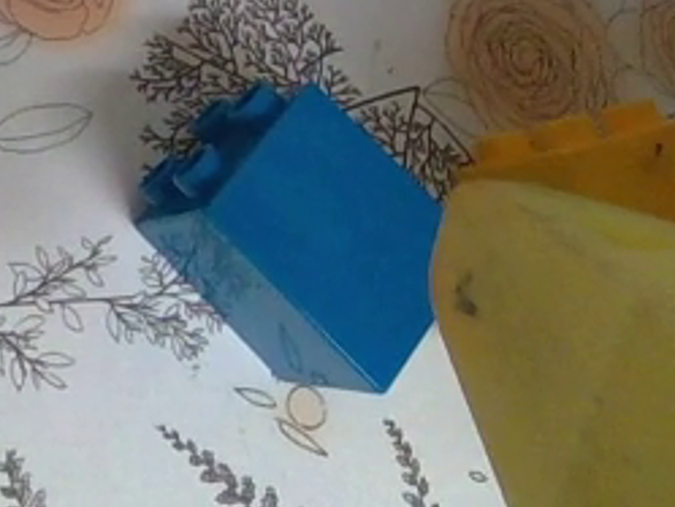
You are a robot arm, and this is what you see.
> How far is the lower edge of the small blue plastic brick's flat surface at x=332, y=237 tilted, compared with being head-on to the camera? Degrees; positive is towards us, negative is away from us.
5
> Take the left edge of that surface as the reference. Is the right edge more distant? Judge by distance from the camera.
yes
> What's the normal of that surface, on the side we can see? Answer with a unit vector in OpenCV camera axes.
(0.48, -0.06, -0.87)
